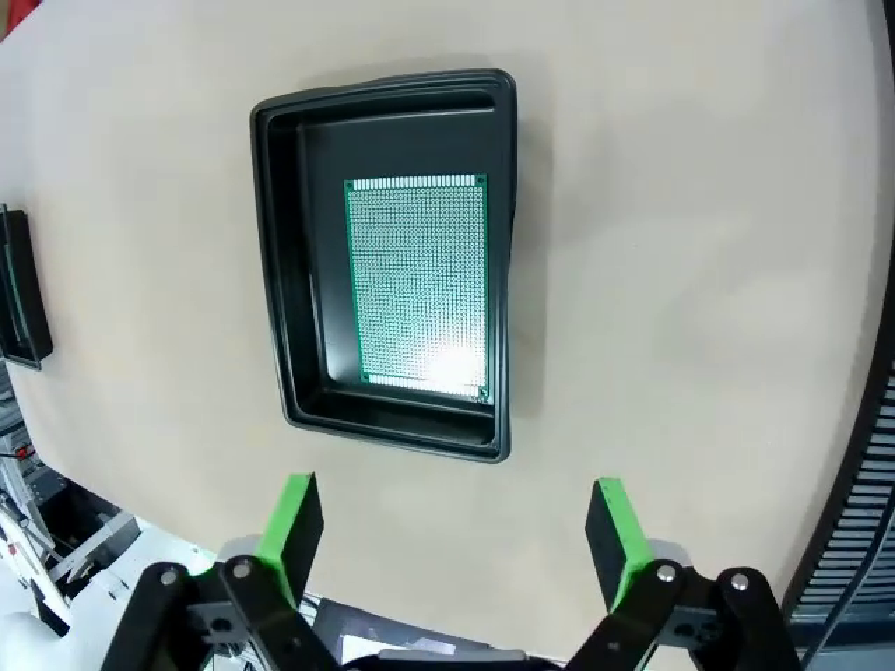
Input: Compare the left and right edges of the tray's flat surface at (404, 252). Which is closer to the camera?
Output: right
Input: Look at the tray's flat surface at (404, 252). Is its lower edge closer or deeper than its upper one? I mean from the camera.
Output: deeper
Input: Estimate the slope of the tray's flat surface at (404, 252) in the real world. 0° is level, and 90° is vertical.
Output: 1 deg
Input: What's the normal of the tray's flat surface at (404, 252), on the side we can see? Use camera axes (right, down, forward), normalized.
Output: [-0.31, 0.33, -0.89]
